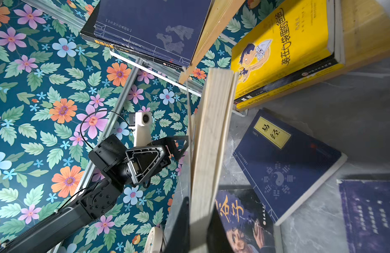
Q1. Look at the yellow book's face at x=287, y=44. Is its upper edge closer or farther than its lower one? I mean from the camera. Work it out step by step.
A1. Normal (right, down, forward): x=-0.90, y=-0.26, z=-0.35
Result: Farther.

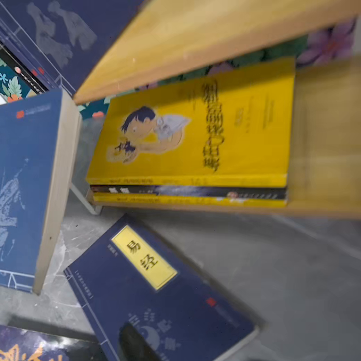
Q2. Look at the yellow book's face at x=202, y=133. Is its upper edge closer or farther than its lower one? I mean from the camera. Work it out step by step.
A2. Normal (right, down, forward): x=-0.21, y=-0.54, z=-0.81
Result: Farther.

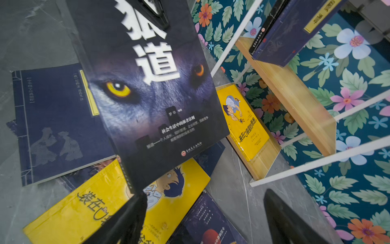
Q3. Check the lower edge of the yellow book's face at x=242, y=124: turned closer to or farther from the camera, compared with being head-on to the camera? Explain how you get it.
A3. Normal (right, down, forward): x=0.43, y=-0.46, z=-0.78
Result: Closer.

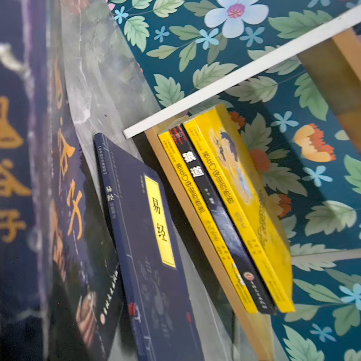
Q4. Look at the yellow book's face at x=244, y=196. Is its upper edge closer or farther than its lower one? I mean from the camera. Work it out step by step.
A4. Normal (right, down, forward): x=0.89, y=-0.27, z=-0.36
Result: Farther.

